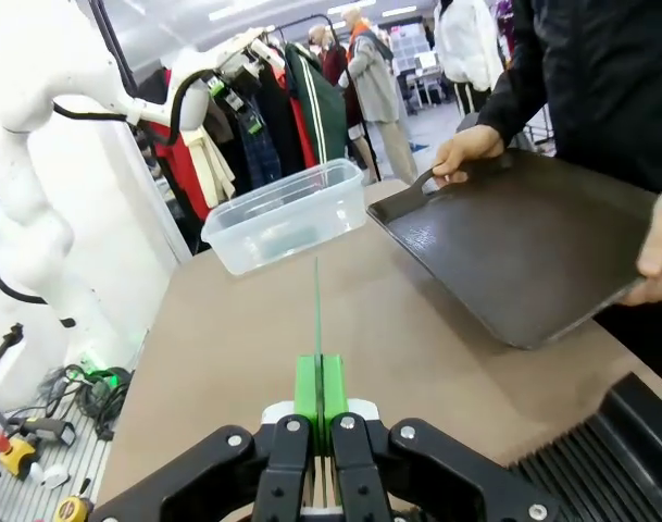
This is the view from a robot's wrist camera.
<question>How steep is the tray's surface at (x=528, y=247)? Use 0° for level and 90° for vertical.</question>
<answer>6°</answer>
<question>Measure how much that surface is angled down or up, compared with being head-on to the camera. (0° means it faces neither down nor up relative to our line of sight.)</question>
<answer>56° up</answer>
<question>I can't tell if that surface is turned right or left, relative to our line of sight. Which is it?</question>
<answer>left</answer>
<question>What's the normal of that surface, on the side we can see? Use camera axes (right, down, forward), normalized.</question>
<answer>(-0.43, -0.80, -0.42)</answer>
